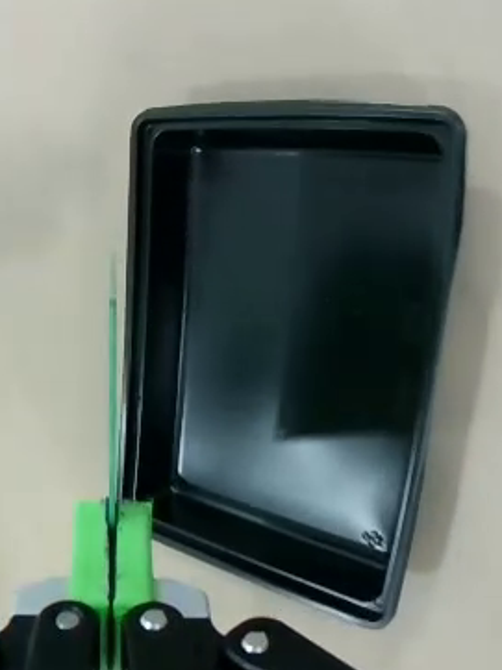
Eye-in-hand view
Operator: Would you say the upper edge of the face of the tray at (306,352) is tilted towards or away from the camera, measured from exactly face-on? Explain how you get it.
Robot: Normal (right, down, forward): [-0.50, 0.11, -0.86]
Result: towards the camera
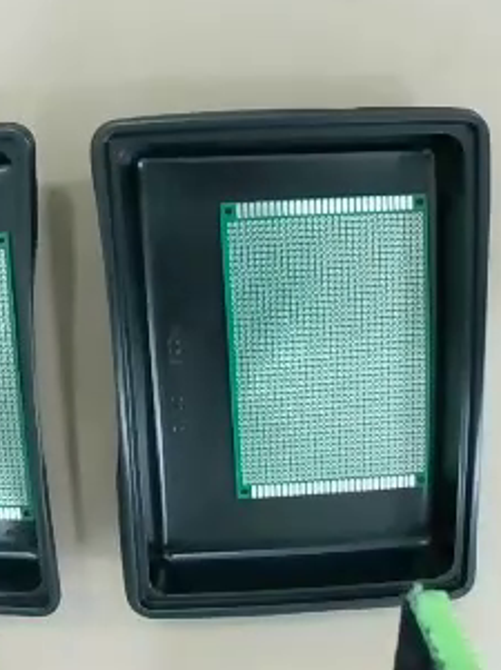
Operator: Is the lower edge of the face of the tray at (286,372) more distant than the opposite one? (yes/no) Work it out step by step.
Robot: Normal (right, down, forward): [0.09, 0.21, -0.97]
Result: yes
